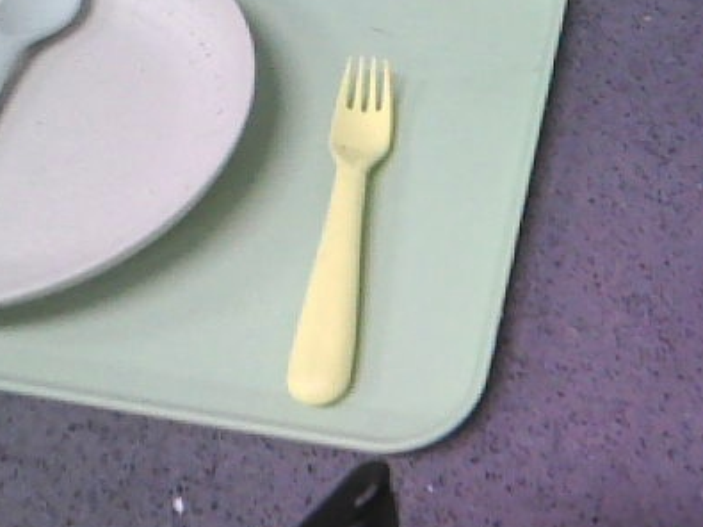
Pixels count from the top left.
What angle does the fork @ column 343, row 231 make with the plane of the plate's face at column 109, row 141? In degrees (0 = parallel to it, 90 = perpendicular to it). 2 deg.
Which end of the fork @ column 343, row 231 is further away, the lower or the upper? The upper end.
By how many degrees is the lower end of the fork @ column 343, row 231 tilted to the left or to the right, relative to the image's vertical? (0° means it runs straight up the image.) 9 deg to the left.
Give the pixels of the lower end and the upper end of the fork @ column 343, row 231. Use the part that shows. column 316, row 405 and column 369, row 56
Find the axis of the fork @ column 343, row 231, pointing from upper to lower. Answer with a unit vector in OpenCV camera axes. (-0.12, 0.84, -0.53)
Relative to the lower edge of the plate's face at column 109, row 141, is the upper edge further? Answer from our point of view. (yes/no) Yes.
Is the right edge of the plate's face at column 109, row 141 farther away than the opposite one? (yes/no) No.
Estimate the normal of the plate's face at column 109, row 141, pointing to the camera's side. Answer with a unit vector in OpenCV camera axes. (-0.09, -0.51, -0.85)
